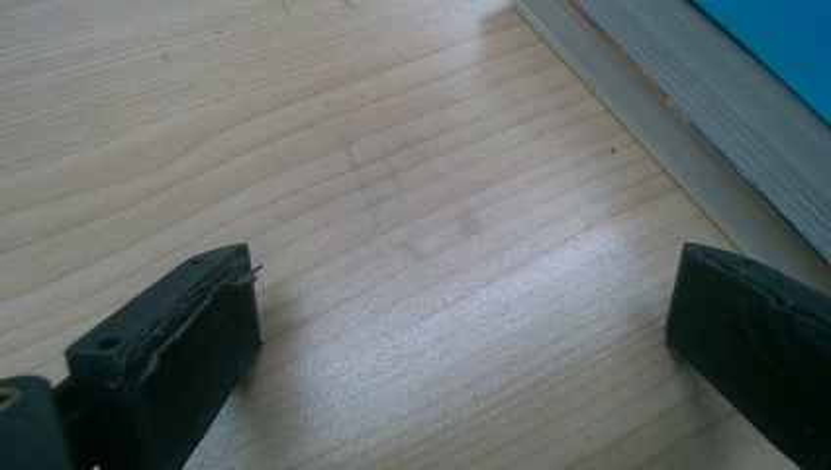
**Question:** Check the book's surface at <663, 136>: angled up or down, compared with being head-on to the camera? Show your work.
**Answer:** Normal (right, down, forward): x=-0.89, y=0.43, z=-0.14
Result: down

